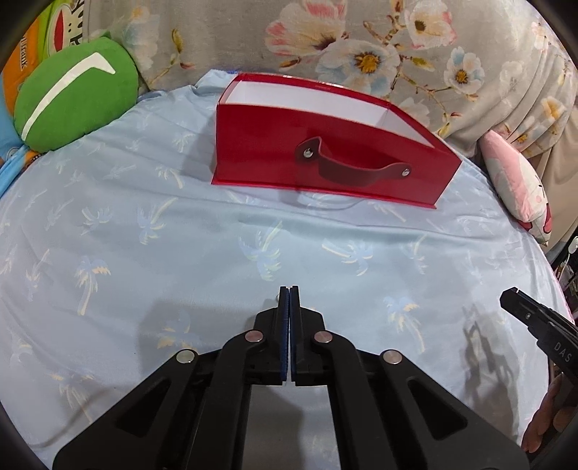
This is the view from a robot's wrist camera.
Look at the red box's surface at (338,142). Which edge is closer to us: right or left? Left
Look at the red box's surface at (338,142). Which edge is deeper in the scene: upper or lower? Lower
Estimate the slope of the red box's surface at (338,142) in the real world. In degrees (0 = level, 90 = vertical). 88°
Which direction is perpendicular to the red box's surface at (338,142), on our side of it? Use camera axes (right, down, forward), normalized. (0.09, 0.76, -0.64)
